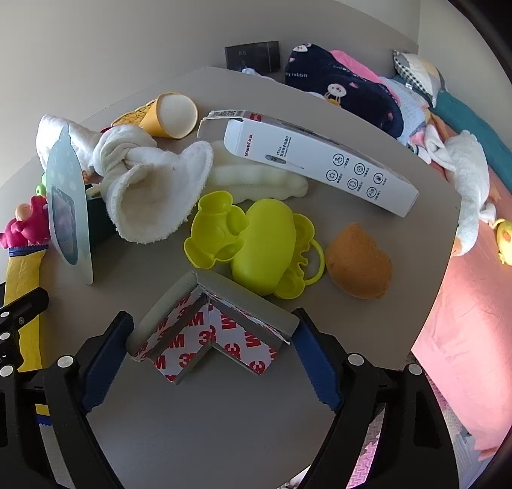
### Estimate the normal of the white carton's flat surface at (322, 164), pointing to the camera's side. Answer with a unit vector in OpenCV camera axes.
x=-0.04, y=0.60, z=-0.80

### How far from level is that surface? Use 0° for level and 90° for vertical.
68°

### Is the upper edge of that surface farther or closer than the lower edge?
closer

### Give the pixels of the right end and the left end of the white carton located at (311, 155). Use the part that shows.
(413, 206) and (201, 123)

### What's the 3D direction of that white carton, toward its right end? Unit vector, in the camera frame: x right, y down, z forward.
x=0.95, y=0.28, z=0.14

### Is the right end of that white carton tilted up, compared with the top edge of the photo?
no

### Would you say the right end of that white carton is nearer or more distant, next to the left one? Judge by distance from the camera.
more distant

